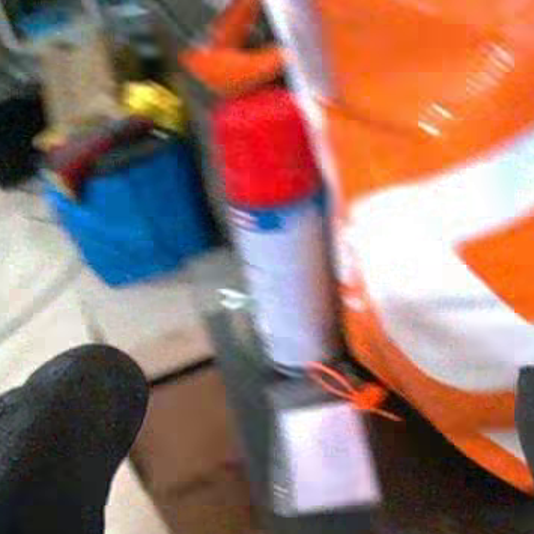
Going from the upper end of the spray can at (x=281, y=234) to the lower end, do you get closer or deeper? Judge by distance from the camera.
Deeper
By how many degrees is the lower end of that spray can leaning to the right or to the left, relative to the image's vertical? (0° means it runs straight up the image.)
To the right by 11 degrees
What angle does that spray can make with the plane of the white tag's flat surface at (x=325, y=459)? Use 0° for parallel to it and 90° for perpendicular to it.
88 degrees
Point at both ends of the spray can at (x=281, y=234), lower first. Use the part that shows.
(x=308, y=369) and (x=253, y=91)
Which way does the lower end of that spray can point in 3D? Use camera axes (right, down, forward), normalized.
x=0.18, y=0.80, z=0.56
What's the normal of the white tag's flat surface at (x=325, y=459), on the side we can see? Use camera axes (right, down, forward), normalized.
x=-0.17, y=-0.79, z=-0.59
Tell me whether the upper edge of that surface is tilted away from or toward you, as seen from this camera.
Away from me
